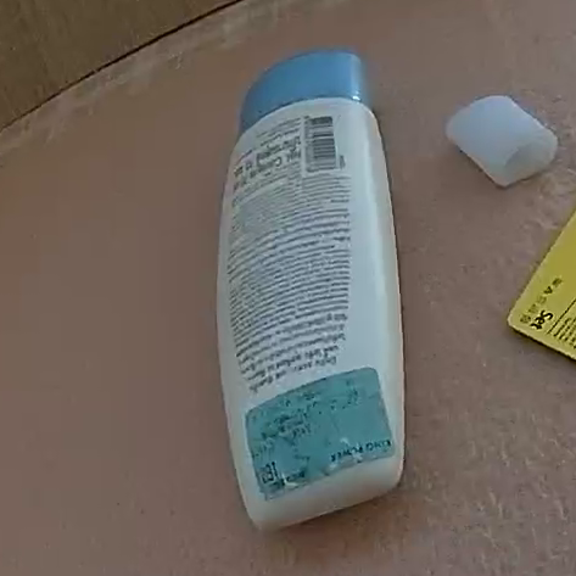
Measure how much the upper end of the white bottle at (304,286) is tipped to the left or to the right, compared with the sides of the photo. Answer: 2° left
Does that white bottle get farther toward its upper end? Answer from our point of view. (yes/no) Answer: Yes
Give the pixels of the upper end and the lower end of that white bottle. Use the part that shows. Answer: (306,50) and (326,521)
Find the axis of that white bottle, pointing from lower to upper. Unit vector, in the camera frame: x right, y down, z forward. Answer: [-0.04, -0.79, 0.61]
